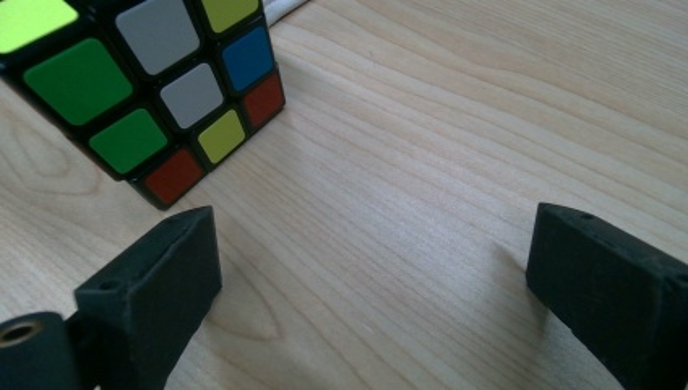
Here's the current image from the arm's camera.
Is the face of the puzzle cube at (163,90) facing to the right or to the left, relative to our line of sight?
To the right.
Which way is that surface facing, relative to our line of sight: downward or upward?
Downward.
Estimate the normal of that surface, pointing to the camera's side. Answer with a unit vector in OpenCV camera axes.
(0.77, 0.50, -0.40)
